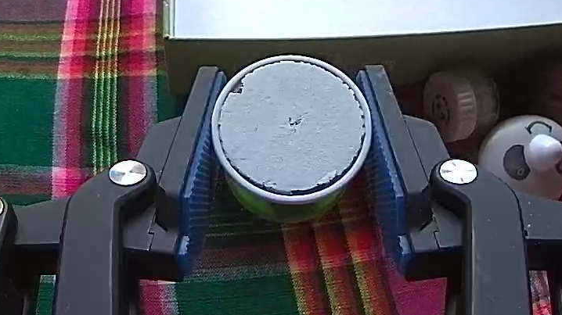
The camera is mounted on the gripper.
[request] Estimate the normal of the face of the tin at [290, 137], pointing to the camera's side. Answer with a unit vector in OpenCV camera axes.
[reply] x=0.06, y=-0.24, z=-0.97
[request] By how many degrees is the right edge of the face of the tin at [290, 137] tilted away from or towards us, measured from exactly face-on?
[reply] away from us by 5 degrees
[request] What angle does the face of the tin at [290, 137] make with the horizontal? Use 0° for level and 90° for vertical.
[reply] 7 degrees
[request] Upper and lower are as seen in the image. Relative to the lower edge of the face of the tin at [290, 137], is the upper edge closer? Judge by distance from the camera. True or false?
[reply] false
